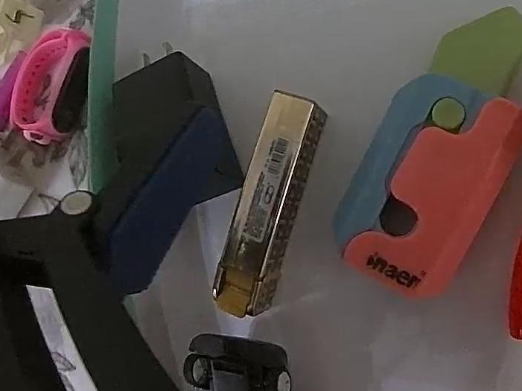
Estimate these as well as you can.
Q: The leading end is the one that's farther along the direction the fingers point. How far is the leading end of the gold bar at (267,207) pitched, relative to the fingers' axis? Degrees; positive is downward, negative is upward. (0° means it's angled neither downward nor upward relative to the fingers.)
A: -48
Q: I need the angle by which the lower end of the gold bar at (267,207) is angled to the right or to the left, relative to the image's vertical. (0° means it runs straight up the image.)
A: left by 16°
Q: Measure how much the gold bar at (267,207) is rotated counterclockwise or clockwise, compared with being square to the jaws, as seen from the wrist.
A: CW by 18°
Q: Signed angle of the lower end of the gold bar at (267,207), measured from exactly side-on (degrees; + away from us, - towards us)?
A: 8
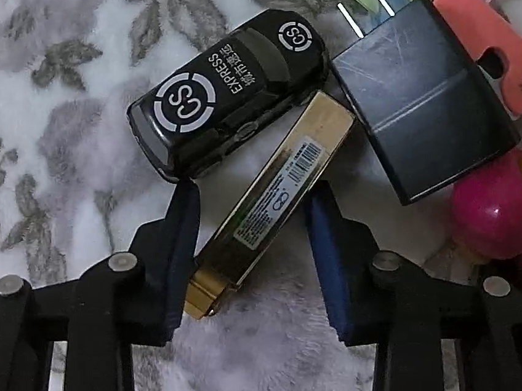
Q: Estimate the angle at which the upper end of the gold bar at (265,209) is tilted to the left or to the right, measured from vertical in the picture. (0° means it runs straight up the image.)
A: right by 35°
